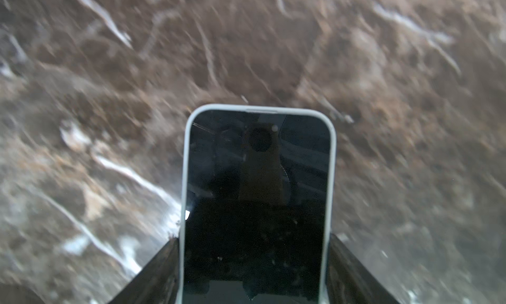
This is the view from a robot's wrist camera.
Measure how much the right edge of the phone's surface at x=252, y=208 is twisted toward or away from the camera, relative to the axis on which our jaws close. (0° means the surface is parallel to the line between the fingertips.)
0°
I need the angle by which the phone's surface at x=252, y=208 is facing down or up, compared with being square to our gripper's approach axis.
up by 29°
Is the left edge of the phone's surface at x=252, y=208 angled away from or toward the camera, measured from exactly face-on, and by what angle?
0°
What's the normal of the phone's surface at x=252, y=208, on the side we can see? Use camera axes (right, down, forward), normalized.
[0.00, -0.01, -1.00]
